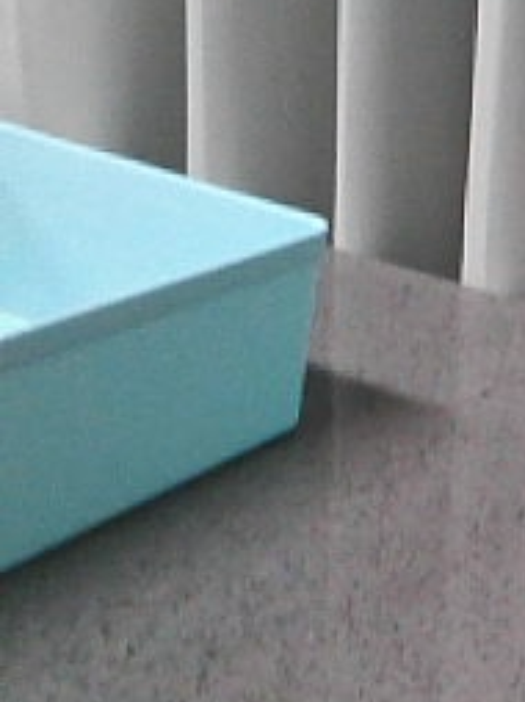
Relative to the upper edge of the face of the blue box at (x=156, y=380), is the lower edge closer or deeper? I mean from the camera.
deeper
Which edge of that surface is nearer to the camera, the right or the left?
left
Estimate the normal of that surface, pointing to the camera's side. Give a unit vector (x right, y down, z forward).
x=0.72, y=0.35, z=-0.60
